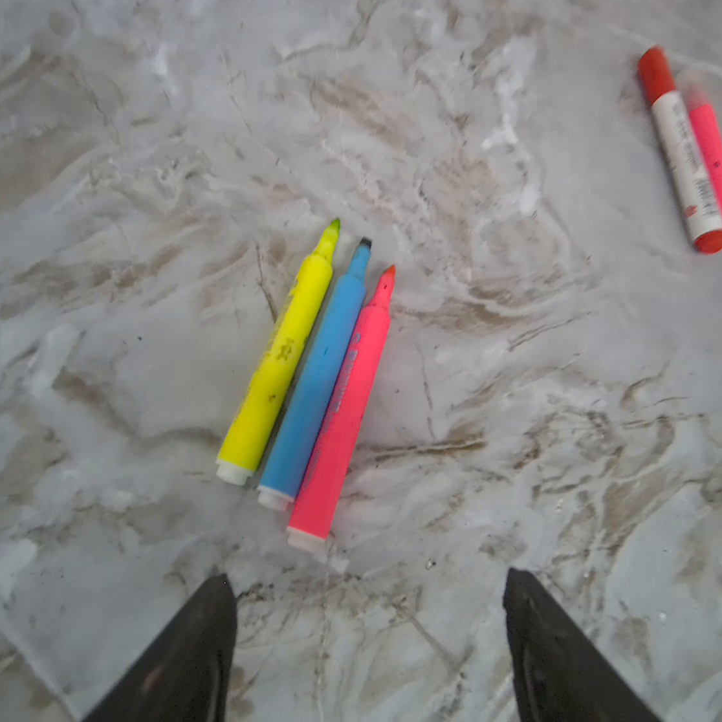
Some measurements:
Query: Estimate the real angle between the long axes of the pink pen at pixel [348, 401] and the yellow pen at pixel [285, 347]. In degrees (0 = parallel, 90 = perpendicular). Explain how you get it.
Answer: Ends: upper [391, 265]; lower [302, 549]
Axis, lower to upper (right, down, forward): [0.30, -0.87, 0.39]
Other ends: upper [338, 219]; lower [229, 482]
Other axis, lower to upper: [0.31, -0.87, 0.38]
Result: 1°
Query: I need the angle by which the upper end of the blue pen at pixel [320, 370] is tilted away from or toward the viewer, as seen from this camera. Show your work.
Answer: Ends: upper [367, 238]; lower [271, 508]
Axis, lower to upper (right, down, forward): [0.30, -0.88, 0.38]
Result: 21° away
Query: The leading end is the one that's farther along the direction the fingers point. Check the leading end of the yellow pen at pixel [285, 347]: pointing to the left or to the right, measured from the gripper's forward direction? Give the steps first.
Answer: Ends: upper [338, 219]; lower [229, 482]
Axis, lower to upper (right, down, forward): [0.31, -0.87, 0.38]
Fingers: [0.02, -0.46, 0.89]
Result: Right
